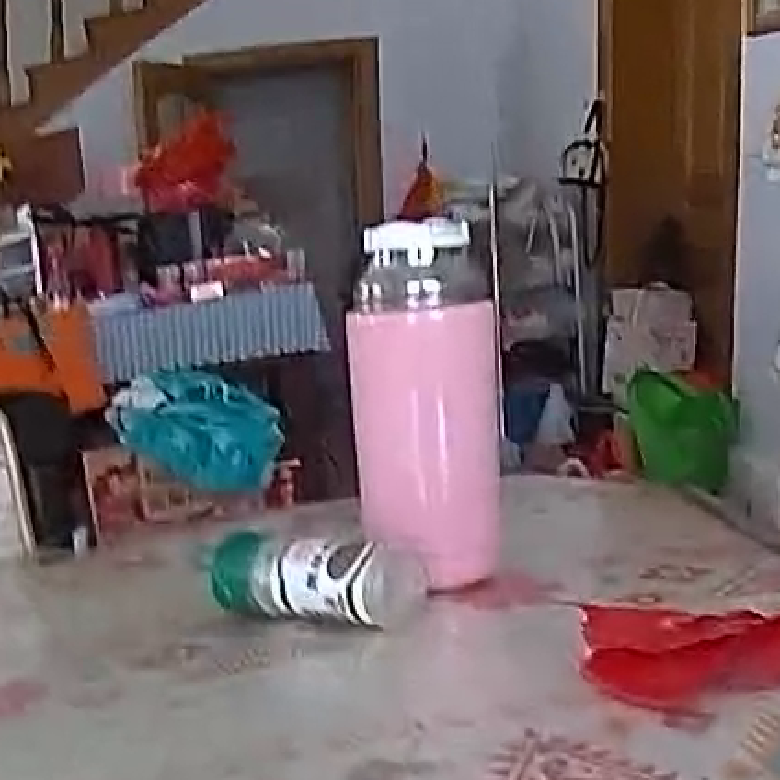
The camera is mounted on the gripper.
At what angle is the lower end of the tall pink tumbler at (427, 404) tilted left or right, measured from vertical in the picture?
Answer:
3 degrees right
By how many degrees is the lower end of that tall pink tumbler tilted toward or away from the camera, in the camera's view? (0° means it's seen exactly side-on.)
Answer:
6 degrees away from the camera
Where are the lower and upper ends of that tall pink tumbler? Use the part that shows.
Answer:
(438, 591) and (419, 219)
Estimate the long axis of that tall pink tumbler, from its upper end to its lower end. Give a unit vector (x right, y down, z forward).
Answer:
x=0.08, y=0.99, z=0.08
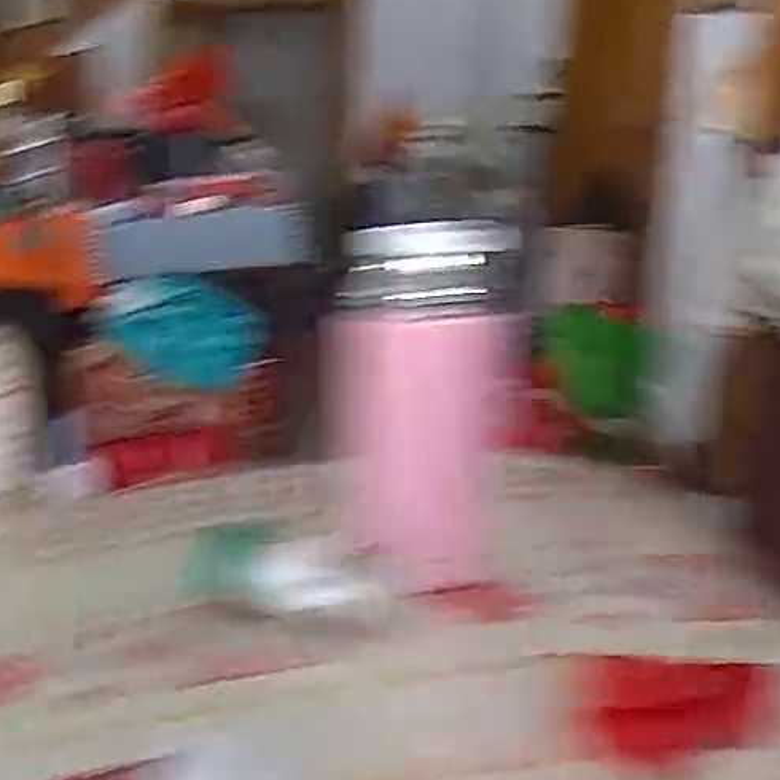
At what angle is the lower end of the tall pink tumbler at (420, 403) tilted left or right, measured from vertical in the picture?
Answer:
4 degrees left
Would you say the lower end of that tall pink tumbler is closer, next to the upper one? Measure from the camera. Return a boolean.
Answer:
false
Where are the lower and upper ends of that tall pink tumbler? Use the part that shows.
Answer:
(410, 589) and (435, 219)
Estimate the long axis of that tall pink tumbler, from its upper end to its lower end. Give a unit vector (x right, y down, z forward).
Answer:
x=-0.04, y=0.99, z=0.16
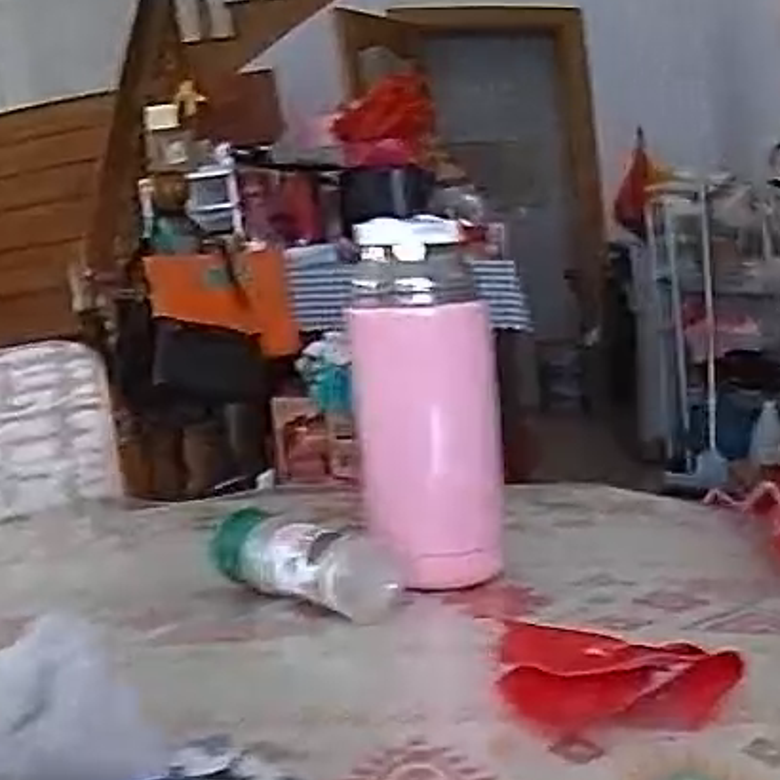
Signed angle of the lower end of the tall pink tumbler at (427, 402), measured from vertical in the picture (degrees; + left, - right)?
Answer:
-8
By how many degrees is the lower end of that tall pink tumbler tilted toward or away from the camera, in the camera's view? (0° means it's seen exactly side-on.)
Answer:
6 degrees away from the camera
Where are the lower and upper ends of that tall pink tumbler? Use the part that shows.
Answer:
(450, 589) and (398, 218)
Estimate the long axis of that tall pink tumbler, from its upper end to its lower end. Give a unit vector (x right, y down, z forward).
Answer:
x=0.12, y=0.99, z=0.09
